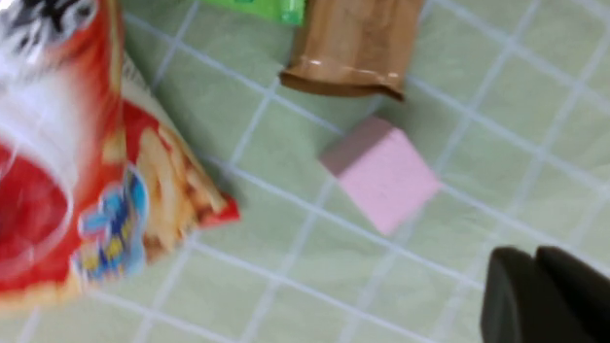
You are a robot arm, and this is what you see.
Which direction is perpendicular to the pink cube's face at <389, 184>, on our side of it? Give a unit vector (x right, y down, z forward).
[0.23, 0.22, -0.95]

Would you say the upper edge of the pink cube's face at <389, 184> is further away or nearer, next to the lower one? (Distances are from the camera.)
nearer

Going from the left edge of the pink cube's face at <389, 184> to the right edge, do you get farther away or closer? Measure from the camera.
farther away

